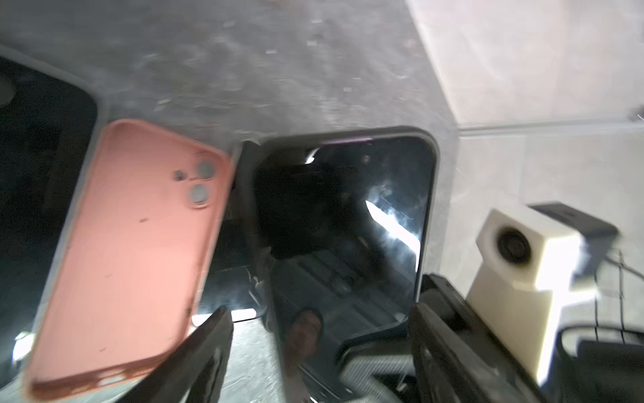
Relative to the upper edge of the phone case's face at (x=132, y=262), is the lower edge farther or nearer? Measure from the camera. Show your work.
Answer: Normal (right, down, forward): (0.73, 0.13, -0.68)
Result: farther
